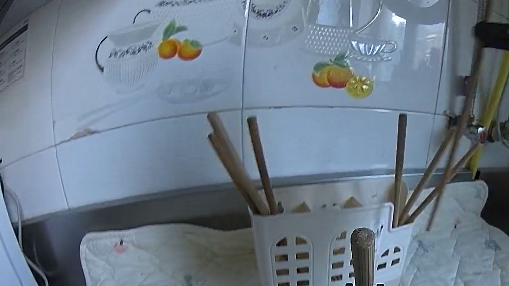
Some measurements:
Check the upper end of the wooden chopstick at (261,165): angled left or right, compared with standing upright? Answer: Left
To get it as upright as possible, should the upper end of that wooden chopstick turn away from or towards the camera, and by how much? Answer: Turn it 17° away from the camera
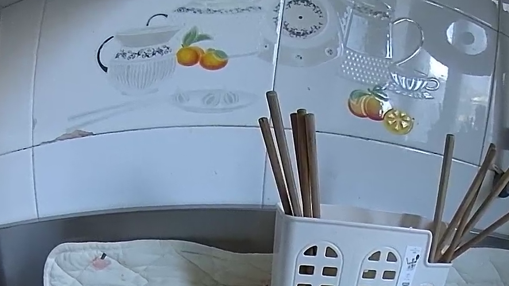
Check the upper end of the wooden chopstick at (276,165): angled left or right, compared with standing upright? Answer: Left
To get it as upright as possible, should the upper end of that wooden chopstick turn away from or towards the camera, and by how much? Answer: Turn it 18° away from the camera
